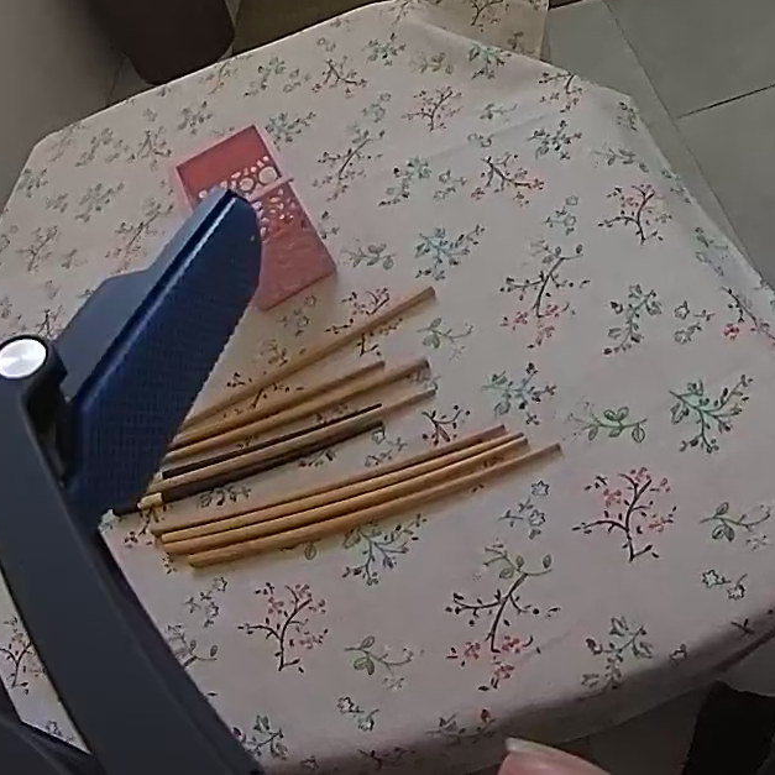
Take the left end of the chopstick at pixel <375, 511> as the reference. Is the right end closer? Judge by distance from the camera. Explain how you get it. Ends: right <558, 444>; left <188, 559>
Axis, left to right (right, down, forward): [0.92, -0.36, -0.15]
Result: Yes.
